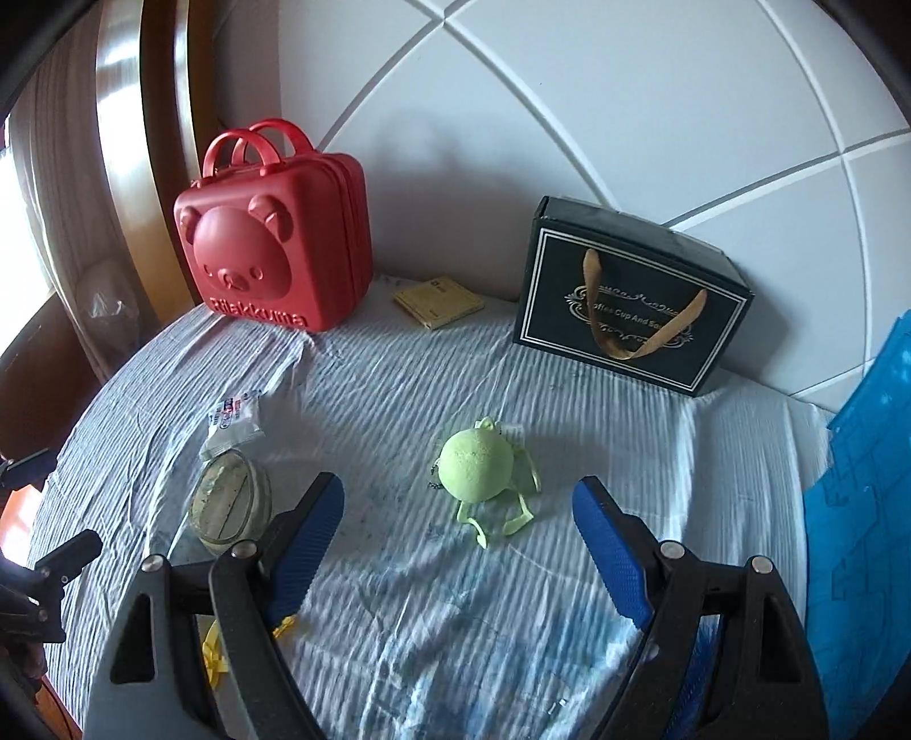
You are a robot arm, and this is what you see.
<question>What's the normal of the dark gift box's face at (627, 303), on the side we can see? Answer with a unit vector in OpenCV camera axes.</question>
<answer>(-0.35, 0.65, -0.67)</answer>
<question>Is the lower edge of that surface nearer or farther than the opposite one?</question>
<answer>farther</answer>
